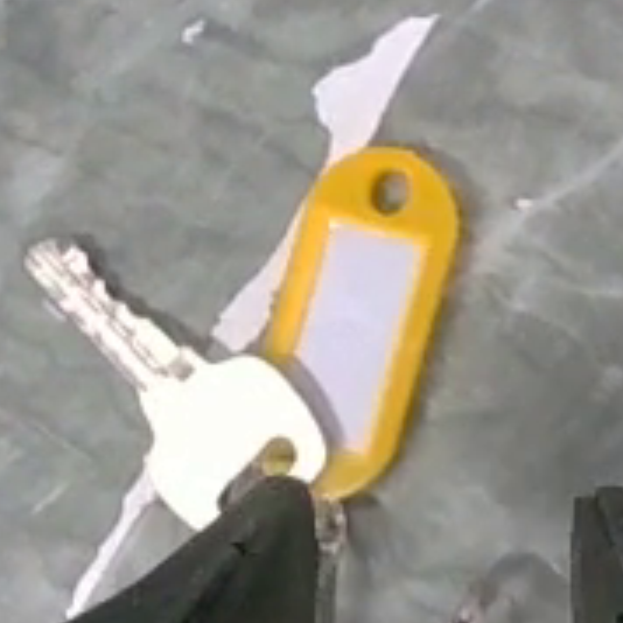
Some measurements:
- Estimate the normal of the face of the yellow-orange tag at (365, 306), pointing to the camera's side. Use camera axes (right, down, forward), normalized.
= x=-0.36, y=-0.08, z=-0.93
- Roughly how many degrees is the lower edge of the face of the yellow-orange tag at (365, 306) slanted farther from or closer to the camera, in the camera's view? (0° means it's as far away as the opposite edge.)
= closer to the camera by 5°
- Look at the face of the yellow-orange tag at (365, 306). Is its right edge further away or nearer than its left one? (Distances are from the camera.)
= nearer
